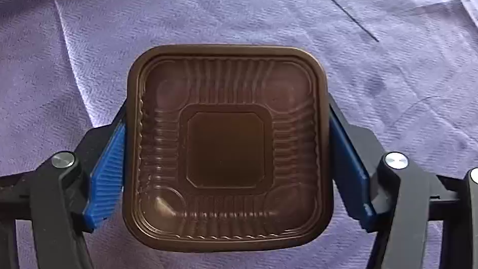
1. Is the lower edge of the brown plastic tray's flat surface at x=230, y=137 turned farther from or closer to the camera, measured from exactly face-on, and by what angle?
0°
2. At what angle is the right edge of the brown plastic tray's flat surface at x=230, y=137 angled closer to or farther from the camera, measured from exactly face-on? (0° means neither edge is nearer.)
2° farther from the camera
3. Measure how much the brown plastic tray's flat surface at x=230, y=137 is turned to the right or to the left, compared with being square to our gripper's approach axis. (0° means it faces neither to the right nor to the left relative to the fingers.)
1° to the right
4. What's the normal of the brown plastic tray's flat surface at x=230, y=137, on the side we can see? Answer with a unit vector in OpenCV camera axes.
x=0.06, y=0.00, z=-1.00
